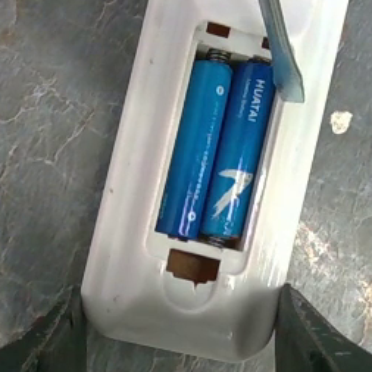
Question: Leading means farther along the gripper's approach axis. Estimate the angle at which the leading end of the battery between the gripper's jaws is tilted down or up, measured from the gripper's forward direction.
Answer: Up by 41 degrees.

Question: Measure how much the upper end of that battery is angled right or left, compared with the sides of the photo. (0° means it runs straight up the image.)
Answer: Right by 12 degrees.

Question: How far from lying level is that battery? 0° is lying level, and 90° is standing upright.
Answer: 0 degrees.

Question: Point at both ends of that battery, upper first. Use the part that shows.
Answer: <217, 50> and <175, 237>

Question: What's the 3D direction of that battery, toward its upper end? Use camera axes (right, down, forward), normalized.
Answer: [0.21, -0.97, 0.07]

